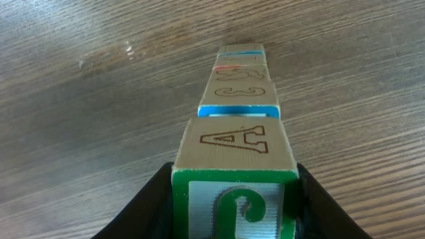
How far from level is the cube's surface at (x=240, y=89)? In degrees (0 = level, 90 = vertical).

89 degrees.

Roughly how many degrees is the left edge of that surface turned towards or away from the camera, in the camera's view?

5 degrees away.

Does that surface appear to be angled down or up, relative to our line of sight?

Up.

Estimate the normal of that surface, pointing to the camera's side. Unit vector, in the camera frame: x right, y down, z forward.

[-0.05, -0.92, -0.38]

